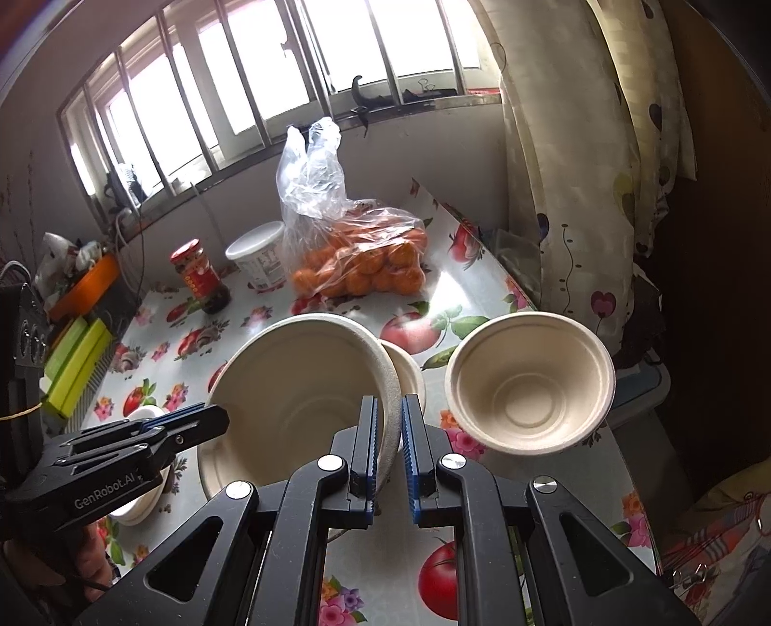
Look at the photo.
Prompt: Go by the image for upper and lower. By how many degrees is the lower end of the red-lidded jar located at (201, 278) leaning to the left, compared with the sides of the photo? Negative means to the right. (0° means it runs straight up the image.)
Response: -32

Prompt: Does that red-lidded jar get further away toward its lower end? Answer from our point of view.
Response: Yes.

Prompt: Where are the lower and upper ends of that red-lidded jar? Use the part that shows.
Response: (221, 309) and (182, 246)

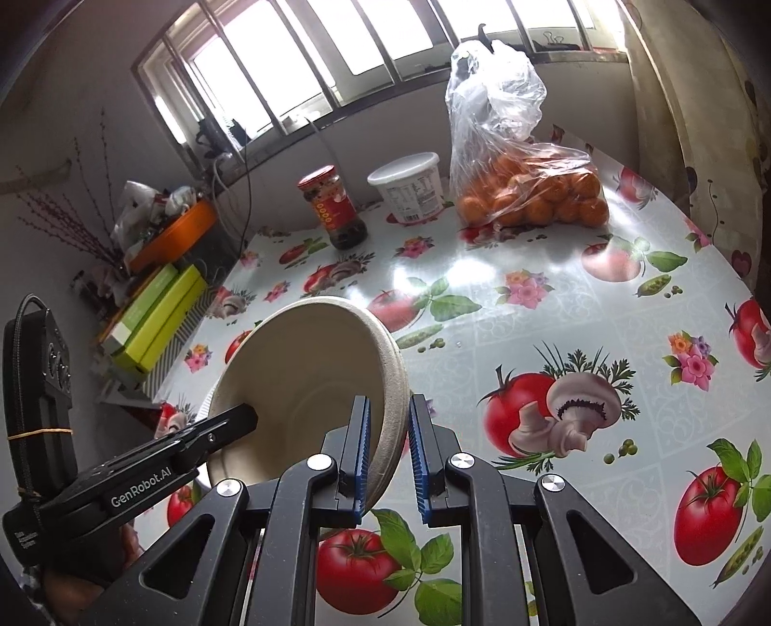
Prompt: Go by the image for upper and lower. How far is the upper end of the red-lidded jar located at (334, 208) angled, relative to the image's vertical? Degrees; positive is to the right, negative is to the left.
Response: -29

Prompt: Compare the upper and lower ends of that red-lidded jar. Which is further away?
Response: The lower end.

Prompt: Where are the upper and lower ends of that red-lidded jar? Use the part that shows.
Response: (314, 171) and (355, 245)

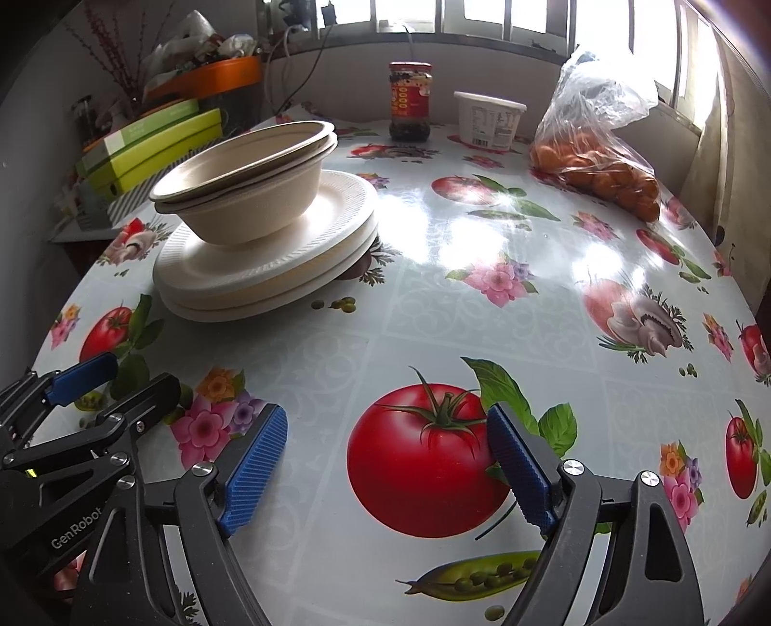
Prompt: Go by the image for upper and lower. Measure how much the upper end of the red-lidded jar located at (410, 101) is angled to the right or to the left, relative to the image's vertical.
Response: To the right by 1 degree.

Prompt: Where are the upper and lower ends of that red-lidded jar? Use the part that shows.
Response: (411, 61) and (409, 141)

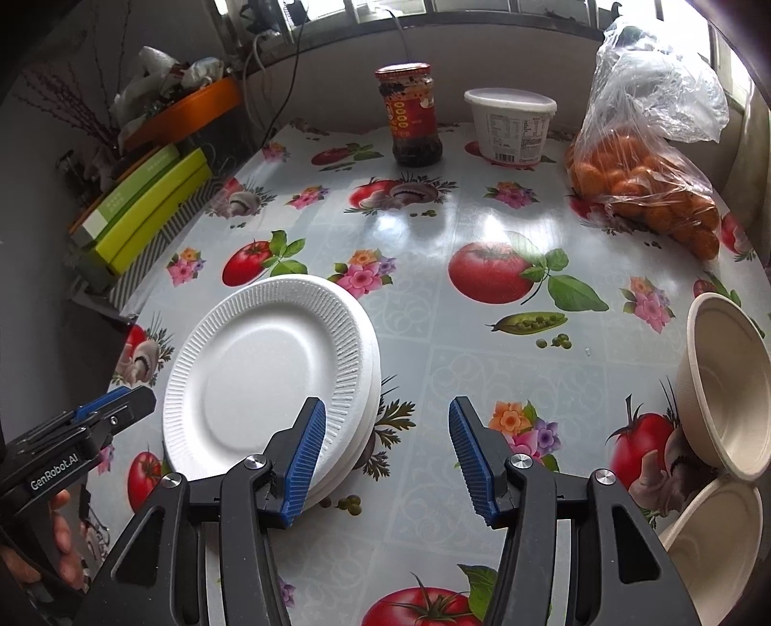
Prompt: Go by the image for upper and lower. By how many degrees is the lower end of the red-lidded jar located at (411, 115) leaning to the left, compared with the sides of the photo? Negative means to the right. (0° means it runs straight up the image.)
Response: -8

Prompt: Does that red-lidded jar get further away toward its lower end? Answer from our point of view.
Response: Yes.

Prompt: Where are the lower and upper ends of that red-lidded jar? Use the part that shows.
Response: (418, 167) and (403, 63)

